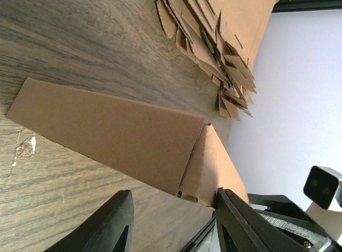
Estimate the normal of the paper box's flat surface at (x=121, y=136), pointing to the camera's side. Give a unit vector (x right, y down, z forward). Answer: (-0.38, -0.34, -0.86)
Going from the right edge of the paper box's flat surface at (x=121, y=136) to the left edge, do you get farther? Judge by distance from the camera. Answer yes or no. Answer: Yes
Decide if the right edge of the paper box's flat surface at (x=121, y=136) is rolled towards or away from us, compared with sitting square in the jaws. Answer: Towards
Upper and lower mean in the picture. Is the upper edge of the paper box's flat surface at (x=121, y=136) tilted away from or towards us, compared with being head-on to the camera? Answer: Away
